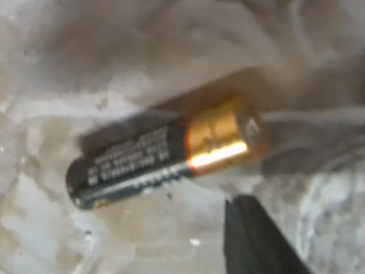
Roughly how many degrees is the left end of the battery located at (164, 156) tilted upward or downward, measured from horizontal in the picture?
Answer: down by 21°
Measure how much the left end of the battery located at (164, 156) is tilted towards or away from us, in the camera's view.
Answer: away by 37°
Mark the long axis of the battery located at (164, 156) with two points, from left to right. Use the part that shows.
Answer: (69, 193) and (258, 118)
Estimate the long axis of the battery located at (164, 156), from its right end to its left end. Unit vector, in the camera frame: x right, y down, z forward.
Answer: x=-0.78, y=0.30, z=0.54
